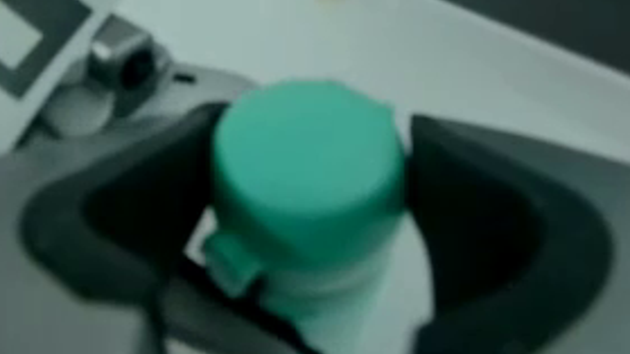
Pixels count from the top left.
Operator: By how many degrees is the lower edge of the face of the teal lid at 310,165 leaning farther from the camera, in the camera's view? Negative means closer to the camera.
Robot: -18
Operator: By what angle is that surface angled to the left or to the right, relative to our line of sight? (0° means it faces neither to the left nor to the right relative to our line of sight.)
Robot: 2° right
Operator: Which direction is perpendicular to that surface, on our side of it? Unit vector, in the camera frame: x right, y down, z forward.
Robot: x=0.05, y=-0.27, z=-0.96
